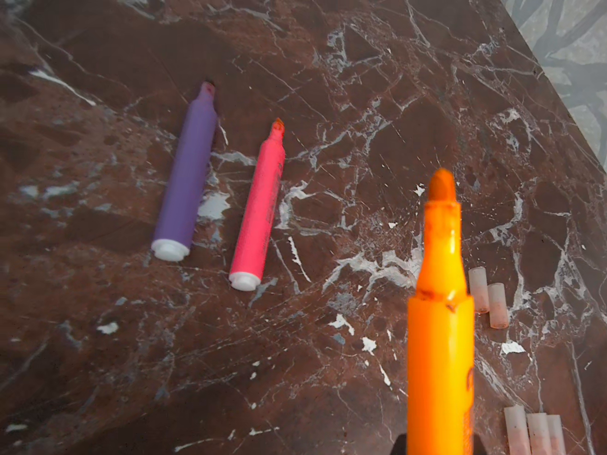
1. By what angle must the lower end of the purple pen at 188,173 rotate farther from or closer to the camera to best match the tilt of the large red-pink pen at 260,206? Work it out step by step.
Ends: lower 168,260; upper 209,82
Axis, upper to lower (right, down, forward): (-0.08, 0.86, -0.51)
Other ends: lower 243,291; upper 278,119
Other axis, upper to lower: (-0.14, 0.85, -0.51)
Result: Turn it 1 deg farther from the camera.
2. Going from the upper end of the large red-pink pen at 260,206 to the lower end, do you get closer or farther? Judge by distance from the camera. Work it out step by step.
Ends: lower 243,291; upper 278,119
Axis, upper to lower (right, down, forward): (-0.14, 0.85, -0.51)
Result: Closer.
